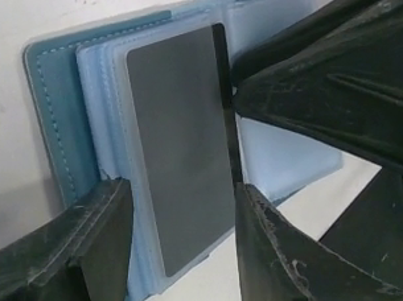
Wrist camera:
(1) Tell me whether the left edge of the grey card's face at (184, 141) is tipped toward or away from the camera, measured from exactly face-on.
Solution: toward the camera
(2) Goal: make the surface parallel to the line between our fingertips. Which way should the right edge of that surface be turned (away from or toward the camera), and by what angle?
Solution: turn it 48° toward the camera
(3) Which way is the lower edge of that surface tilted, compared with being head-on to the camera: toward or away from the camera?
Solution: away from the camera
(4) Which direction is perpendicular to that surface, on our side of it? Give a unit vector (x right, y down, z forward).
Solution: [0.74, 0.13, -0.66]
